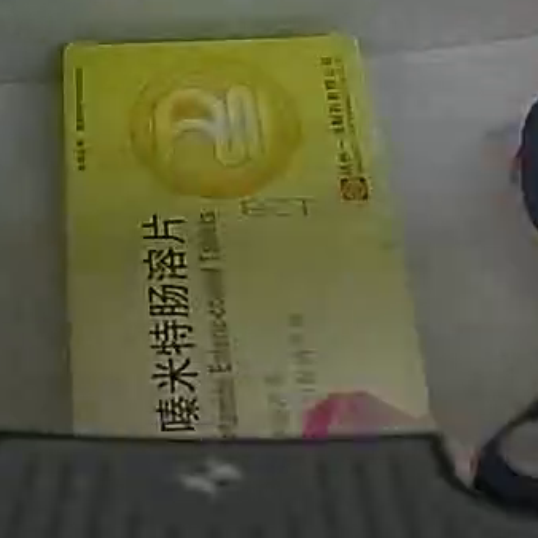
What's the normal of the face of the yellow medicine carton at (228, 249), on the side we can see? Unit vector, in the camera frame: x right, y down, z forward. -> x=0.10, y=-0.43, z=-0.90
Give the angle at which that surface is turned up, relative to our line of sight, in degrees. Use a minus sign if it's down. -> 27
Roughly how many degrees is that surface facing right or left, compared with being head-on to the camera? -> right by 5°
